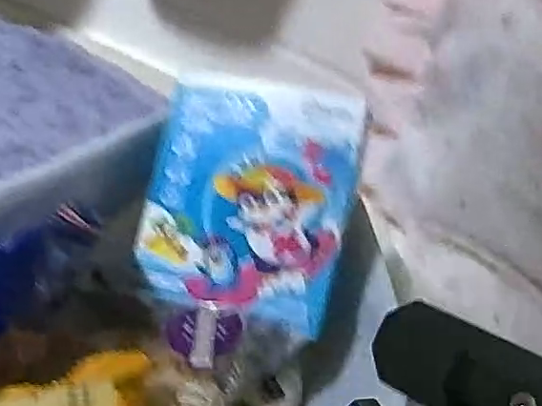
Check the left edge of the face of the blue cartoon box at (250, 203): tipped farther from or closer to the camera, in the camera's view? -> Farther
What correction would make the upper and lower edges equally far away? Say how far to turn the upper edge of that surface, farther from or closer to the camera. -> Turn it closer to the camera by 9 deg
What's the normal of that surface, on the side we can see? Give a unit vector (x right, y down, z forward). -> [-0.14, -0.16, -0.98]
